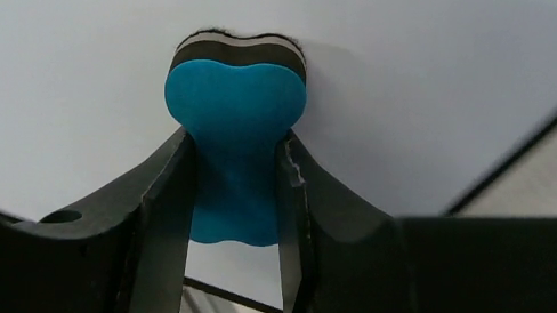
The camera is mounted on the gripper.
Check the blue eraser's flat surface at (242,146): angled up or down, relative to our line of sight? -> down
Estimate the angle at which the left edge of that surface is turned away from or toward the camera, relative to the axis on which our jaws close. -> 4 deg away
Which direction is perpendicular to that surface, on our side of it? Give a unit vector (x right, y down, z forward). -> [-0.03, 0.62, -0.79]
